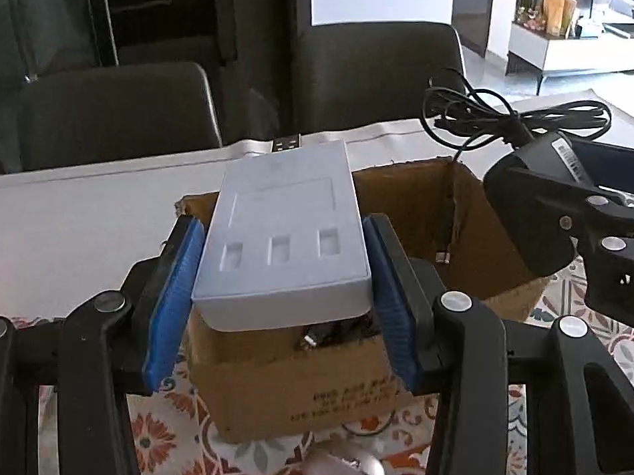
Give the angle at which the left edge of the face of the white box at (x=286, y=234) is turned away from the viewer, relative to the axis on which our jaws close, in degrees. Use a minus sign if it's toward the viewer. 11
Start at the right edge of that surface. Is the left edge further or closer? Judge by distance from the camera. further
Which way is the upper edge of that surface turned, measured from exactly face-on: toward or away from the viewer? away
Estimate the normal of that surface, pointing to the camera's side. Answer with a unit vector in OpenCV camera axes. (-0.13, -0.70, -0.71)
